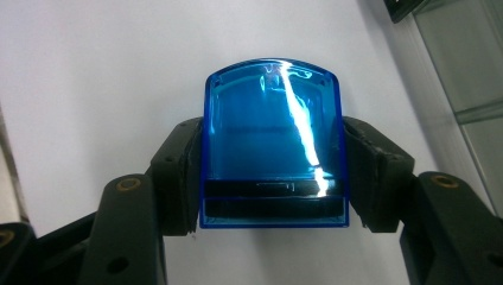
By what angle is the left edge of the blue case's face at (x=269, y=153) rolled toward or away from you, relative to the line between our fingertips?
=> 3° away from me.
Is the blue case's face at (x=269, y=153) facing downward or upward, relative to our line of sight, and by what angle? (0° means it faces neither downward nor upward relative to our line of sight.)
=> 2° upward.
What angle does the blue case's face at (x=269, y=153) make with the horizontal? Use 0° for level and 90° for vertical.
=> 1°.
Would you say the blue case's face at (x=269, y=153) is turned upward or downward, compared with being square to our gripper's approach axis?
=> Upward.
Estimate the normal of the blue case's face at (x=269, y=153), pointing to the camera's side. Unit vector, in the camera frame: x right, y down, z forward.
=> x=-0.04, y=-0.07, z=-1.00
